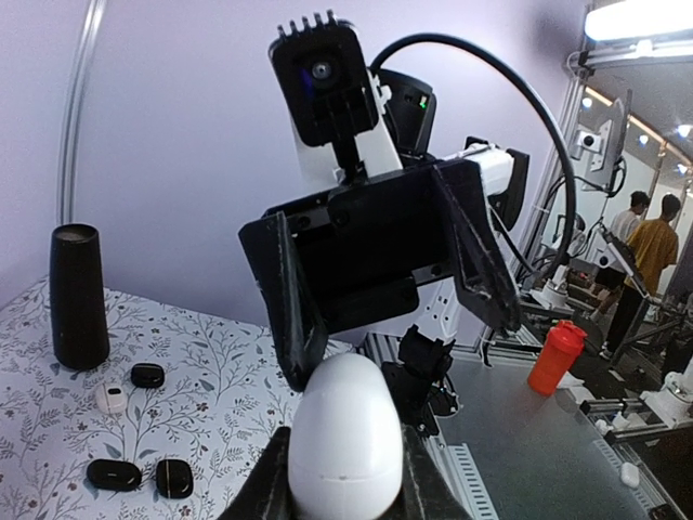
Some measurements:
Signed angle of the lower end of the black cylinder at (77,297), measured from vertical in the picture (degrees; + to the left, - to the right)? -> -4
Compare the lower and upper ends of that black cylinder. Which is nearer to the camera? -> upper
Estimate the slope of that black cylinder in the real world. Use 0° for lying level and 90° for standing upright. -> 87°
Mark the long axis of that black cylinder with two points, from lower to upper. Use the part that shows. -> (85,370) and (75,224)
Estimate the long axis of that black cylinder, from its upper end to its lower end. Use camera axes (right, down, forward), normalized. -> x=-0.23, y=0.93, z=0.29
